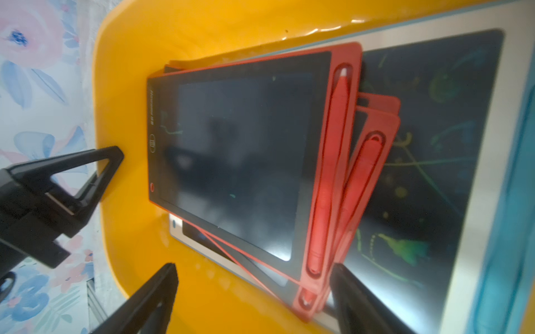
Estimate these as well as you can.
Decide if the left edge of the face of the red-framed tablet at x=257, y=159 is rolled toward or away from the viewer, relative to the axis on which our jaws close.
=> Away from the viewer.
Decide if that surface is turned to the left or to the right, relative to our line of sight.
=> To the left.
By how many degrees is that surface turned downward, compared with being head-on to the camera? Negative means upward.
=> 4
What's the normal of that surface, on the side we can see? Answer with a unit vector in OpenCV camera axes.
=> (-0.51, 0.09, -0.85)
